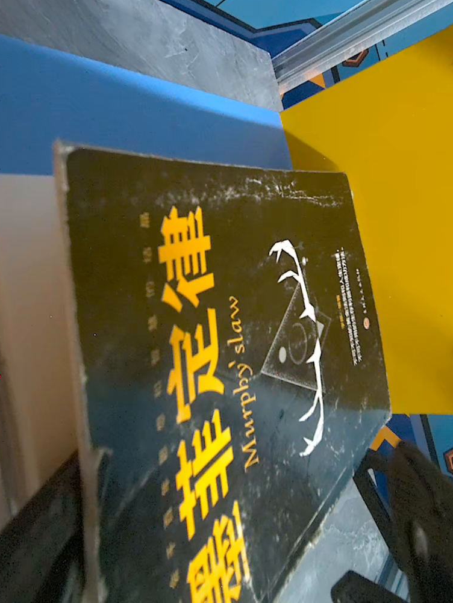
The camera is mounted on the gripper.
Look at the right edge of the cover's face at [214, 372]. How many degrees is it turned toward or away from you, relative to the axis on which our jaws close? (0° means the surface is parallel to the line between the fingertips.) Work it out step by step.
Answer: Normal (right, down, forward): (0.82, -0.07, -0.57)
Line between the fingertips: (1.00, 0.00, -0.04)
Result: 57° away from me
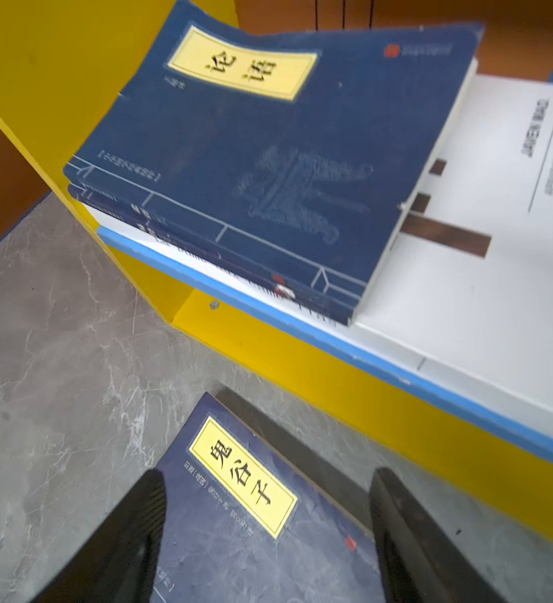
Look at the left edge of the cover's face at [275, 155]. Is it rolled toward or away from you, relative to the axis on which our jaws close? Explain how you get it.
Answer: Normal (right, down, forward): (-0.23, -0.35, -0.91)
Line between the fingertips: (1.00, 0.00, 0.04)
Result: Away from me
